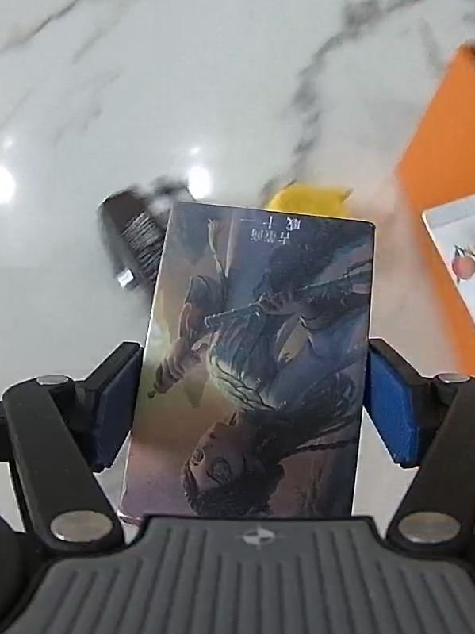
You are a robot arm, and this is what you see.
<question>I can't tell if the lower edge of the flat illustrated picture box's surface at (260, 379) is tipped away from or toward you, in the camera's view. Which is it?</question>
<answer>toward me</answer>
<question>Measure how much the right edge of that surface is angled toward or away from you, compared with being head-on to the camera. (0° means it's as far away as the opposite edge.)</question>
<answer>0°</answer>
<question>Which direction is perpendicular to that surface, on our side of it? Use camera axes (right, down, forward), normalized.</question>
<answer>[-0.04, -0.24, -0.97]</answer>
